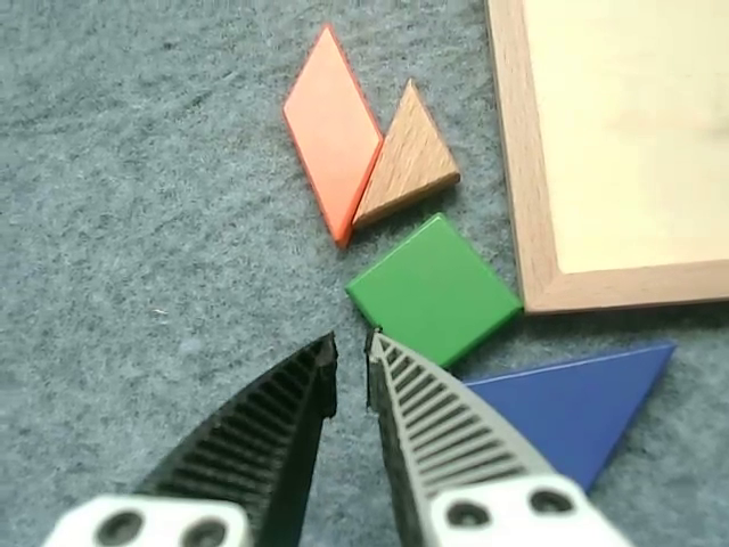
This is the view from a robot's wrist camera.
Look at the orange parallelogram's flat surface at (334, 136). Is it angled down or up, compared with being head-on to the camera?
up
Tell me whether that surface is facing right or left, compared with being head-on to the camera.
left
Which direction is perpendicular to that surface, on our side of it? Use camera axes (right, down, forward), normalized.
[-0.18, -0.22, -0.96]
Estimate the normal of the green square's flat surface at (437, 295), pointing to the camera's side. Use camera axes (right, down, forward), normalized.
[-0.17, -0.22, -0.96]
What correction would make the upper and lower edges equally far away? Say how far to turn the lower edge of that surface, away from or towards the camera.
turn it away from the camera by 10 deg
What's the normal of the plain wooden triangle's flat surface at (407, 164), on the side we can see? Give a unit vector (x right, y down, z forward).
[-0.19, -0.21, -0.96]
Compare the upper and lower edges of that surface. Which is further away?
upper
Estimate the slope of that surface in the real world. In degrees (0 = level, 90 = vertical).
1 deg
